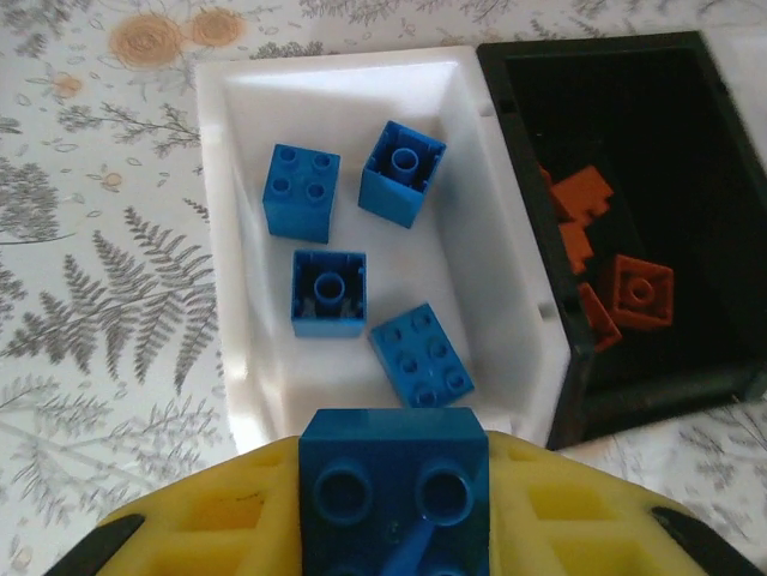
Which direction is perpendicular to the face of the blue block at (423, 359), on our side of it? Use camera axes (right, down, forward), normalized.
[0.08, -0.30, -0.95]
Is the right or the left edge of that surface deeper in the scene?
the right edge
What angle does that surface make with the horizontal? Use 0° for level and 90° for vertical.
2°
